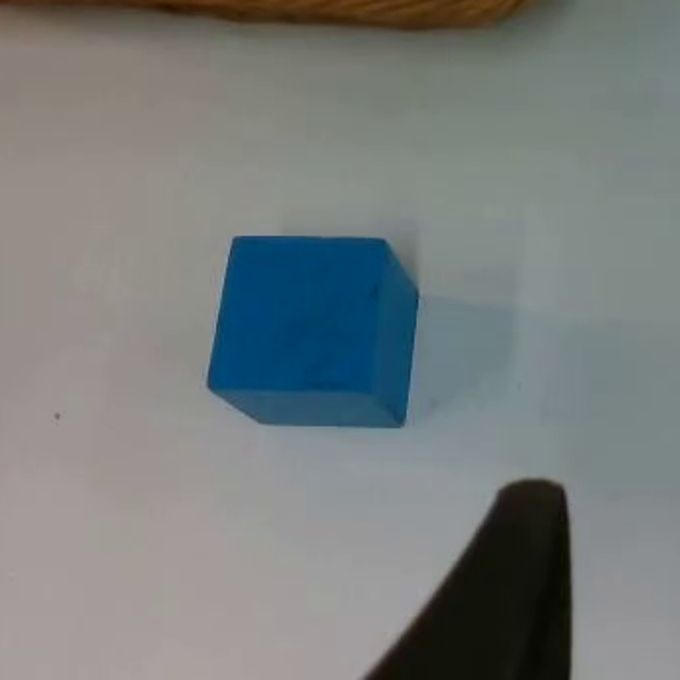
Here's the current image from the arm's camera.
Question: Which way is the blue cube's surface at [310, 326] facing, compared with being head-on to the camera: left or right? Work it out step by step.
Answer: Normal (right, down, forward): [-0.27, -0.30, -0.92]
Result: Left

